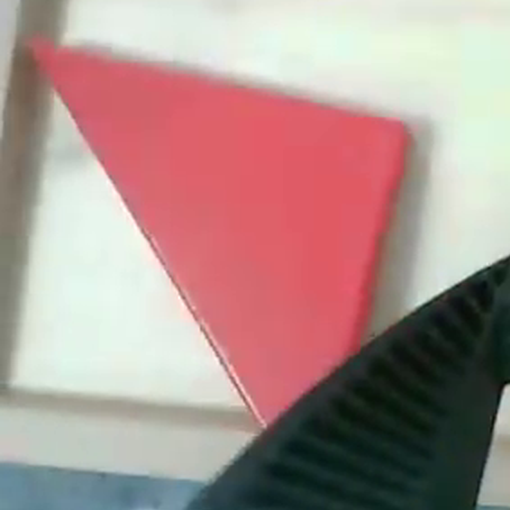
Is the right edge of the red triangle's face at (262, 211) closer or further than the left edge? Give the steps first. Normal (right, down, forward): (-0.29, 0.04, -0.96)
Result: Closer
